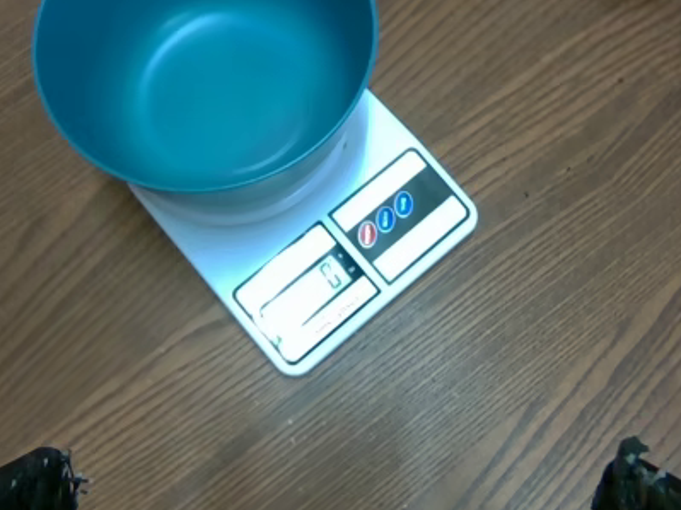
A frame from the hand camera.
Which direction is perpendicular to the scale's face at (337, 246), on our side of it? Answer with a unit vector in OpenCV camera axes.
[0.05, -0.20, -0.98]

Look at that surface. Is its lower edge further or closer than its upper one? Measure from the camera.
closer

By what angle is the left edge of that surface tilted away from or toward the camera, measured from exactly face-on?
toward the camera by 2 degrees

